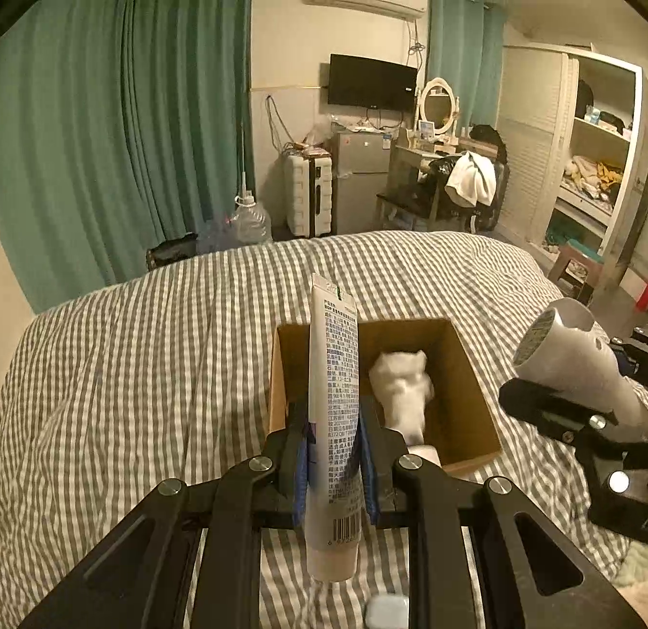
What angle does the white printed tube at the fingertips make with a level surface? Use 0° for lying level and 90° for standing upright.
26 deg

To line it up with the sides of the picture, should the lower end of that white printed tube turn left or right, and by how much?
turn it 1 deg right

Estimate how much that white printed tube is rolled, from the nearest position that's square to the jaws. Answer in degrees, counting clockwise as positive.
1

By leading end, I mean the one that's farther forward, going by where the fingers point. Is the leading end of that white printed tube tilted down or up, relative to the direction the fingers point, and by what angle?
59 deg up

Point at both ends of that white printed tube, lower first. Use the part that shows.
332,581 and 336,274

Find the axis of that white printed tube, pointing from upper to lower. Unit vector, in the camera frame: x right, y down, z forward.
(-0.02, 0.95, -0.32)

